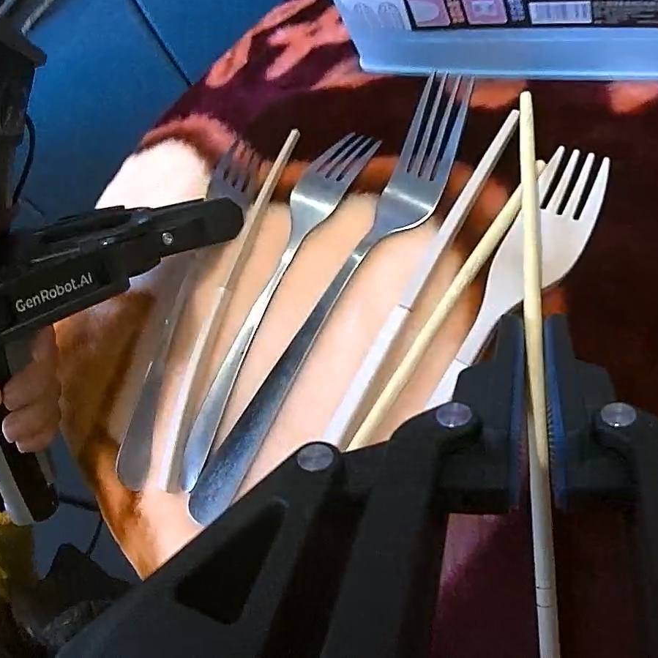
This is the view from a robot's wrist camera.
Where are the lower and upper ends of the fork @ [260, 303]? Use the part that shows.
[185, 488] and [362, 128]

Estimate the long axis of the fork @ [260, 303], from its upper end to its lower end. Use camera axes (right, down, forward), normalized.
x=-0.44, y=0.89, z=-0.10

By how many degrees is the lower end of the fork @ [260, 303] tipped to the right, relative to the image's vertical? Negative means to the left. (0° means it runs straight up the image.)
-26

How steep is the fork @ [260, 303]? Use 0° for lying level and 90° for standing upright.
2°

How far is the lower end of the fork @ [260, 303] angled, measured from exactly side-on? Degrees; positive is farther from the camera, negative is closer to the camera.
-5

